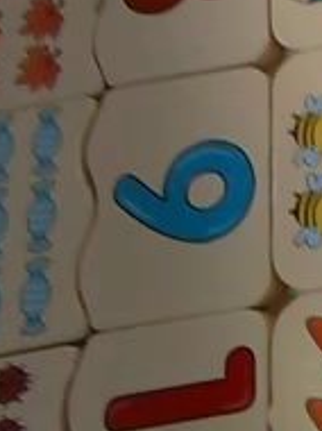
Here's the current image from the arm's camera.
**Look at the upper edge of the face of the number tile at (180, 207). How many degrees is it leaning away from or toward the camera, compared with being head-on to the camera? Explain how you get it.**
Normal (right, down, forward): [-0.52, -0.15, -0.84]
Result: 11 deg away.

